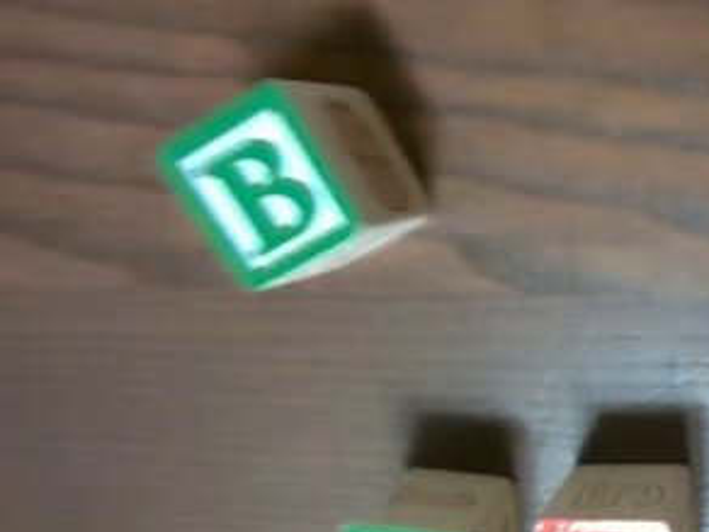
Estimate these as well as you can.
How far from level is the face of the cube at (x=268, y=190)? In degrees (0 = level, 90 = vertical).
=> 0°
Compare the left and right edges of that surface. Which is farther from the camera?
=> left
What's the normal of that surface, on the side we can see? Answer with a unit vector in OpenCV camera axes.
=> x=-0.50, y=0.18, z=-0.85
